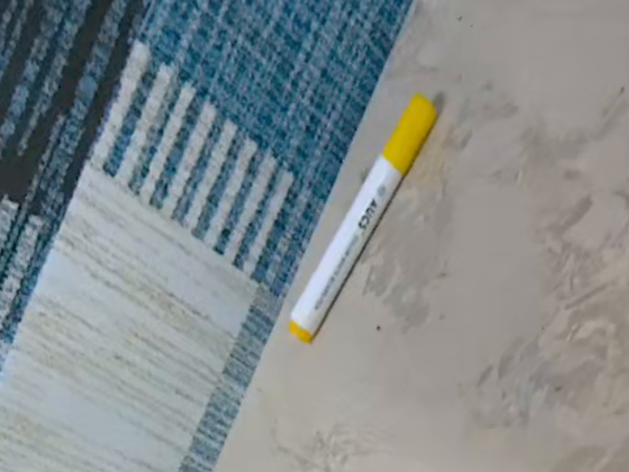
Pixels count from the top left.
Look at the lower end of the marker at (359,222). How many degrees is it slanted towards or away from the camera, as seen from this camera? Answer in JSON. {"direction": "away", "degrees": 1}
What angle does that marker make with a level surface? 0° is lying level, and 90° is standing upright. 0°
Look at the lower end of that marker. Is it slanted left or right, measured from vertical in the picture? left
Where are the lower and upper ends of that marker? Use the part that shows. (295,336) and (428,99)
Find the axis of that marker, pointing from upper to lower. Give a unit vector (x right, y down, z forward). x=-0.56, y=0.82, z=0.05
